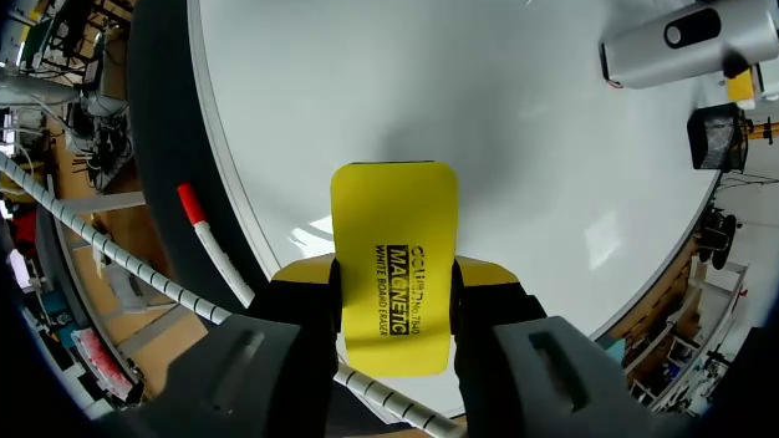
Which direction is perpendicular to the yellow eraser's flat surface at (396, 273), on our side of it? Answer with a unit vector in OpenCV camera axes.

[-0.02, 0.21, -0.98]

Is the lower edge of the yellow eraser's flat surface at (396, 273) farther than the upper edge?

Yes

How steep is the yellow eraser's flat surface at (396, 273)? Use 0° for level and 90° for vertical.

1 degree

